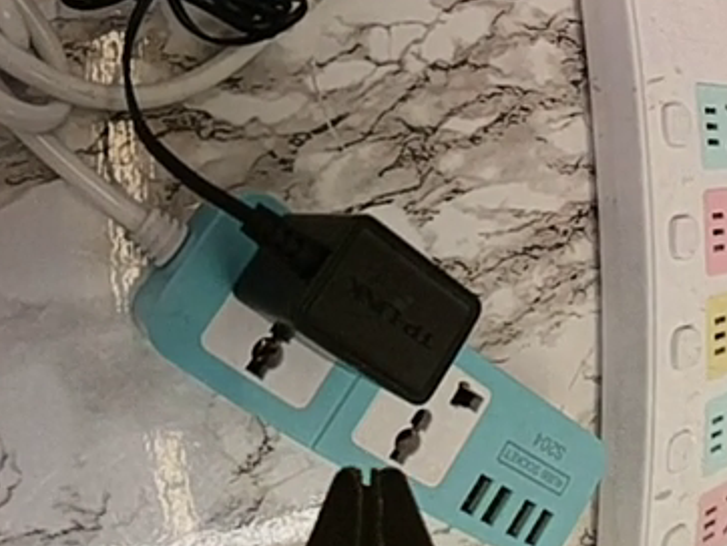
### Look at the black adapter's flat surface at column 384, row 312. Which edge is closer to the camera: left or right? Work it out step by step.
Normal (right, down, forward): [0.36, 0.07, -0.93]
Result: The left edge

